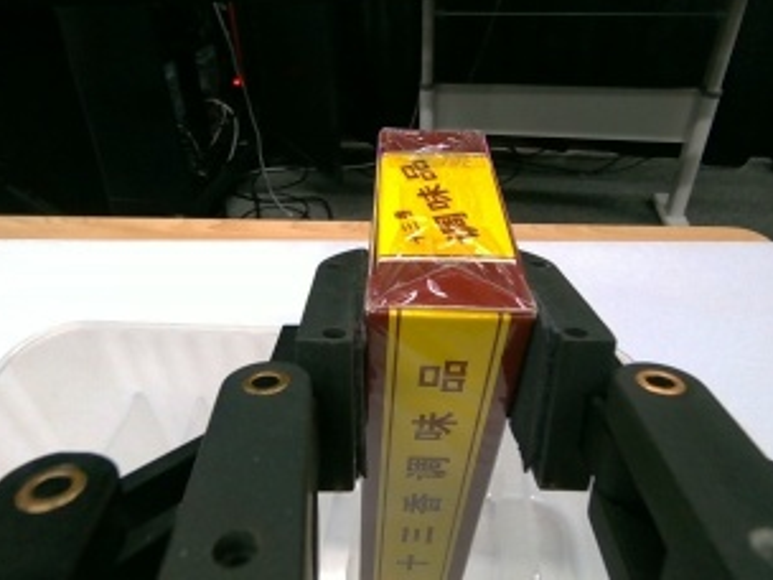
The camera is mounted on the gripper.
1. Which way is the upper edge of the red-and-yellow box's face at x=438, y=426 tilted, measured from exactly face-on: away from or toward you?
Toward
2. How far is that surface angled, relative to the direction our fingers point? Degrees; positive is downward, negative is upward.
16
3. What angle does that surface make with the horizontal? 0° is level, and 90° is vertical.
87 degrees
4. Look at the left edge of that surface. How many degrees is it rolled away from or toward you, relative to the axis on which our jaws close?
0 degrees
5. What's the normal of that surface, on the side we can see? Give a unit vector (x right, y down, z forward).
x=0.01, y=0.58, z=-0.82
